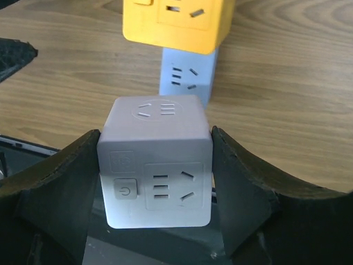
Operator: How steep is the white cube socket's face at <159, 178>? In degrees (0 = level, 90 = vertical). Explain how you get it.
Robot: Normal (right, down, forward): (0.03, 0.40, -0.92)
Up: (-0.31, 0.46, -0.83)
Result: 20°
